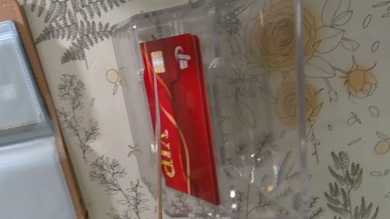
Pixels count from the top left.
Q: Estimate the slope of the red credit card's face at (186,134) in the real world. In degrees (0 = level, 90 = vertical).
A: 31 degrees
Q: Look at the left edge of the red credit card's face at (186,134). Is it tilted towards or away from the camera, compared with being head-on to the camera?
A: away
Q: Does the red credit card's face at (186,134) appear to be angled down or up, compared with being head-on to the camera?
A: down
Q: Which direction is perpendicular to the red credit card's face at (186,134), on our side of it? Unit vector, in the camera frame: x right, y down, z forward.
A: [-0.44, 0.31, -0.84]
